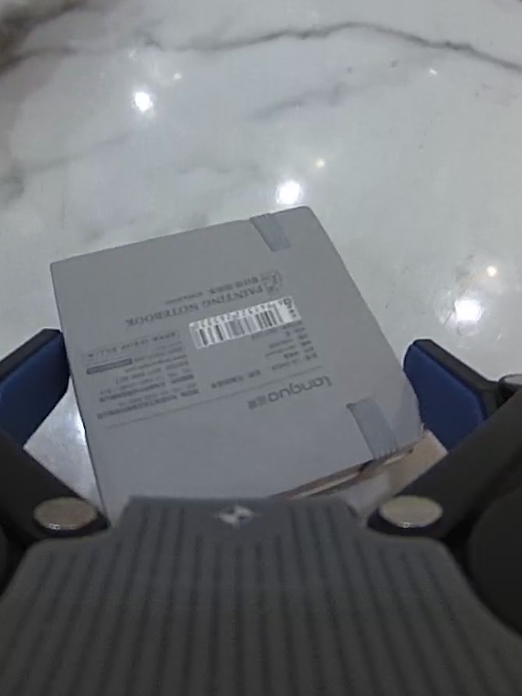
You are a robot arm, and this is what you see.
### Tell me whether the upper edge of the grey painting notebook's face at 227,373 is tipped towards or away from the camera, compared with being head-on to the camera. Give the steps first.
Normal (right, down, forward): x=0.12, y=-0.55, z=-0.83
Result: away from the camera

